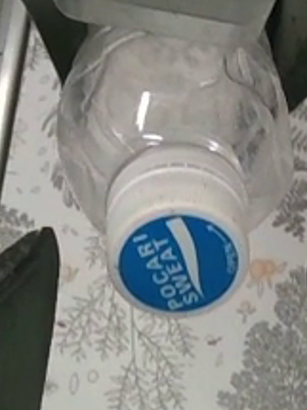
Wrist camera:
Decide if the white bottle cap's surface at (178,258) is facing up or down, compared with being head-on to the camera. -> down
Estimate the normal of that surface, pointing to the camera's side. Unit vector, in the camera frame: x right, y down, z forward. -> [-0.01, 0.56, -0.83]
